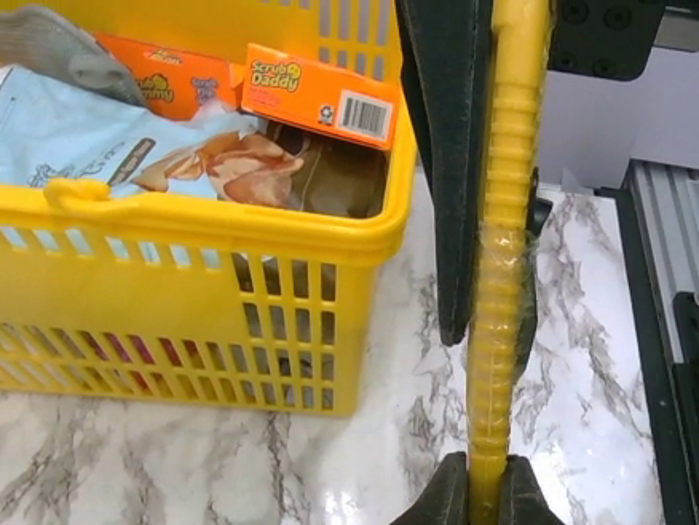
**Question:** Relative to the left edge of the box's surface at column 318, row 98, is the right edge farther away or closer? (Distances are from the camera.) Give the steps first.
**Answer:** Normal (right, down, forward): x=-0.11, y=0.13, z=-0.98
Result: closer

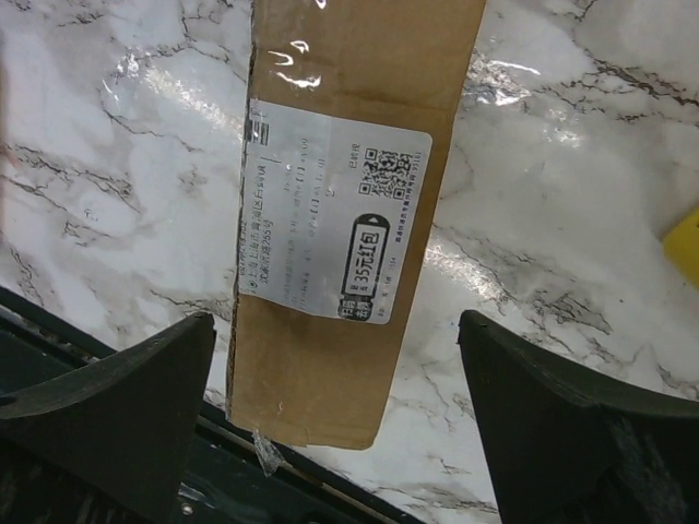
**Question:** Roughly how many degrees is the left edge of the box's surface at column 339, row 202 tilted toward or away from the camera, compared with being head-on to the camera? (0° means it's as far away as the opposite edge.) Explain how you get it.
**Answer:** Normal (right, down, forward): x=-0.07, y=0.42, z=-0.91
Result: away by 6°

